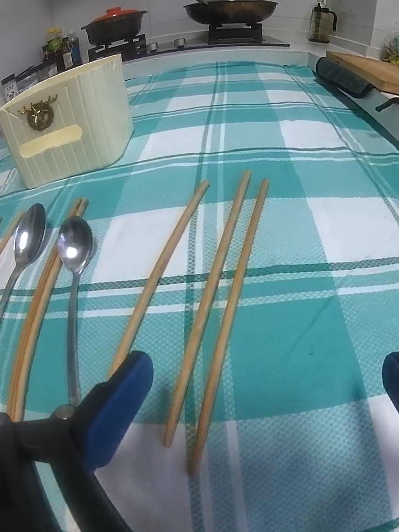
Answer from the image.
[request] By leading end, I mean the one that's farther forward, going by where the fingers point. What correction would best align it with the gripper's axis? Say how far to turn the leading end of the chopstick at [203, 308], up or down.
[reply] turn it down by 37°
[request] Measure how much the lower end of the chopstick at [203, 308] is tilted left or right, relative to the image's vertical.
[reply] left by 17°
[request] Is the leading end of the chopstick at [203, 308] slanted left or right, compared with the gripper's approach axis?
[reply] right
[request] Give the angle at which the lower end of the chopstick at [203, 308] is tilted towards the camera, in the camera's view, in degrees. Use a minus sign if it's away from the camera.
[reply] 36
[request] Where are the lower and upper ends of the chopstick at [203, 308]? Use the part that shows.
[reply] [166, 447] and [250, 171]
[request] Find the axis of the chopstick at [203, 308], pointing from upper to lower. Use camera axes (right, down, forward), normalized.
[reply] x=-0.29, y=0.77, z=-0.57
